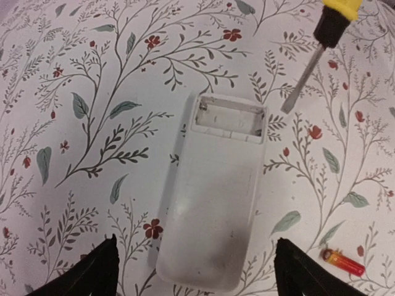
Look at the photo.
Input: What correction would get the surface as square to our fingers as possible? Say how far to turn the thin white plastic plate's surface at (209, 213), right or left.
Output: turn it 4° right
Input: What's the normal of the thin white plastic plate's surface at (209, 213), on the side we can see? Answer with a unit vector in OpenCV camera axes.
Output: x=-0.06, y=-0.26, z=-0.96
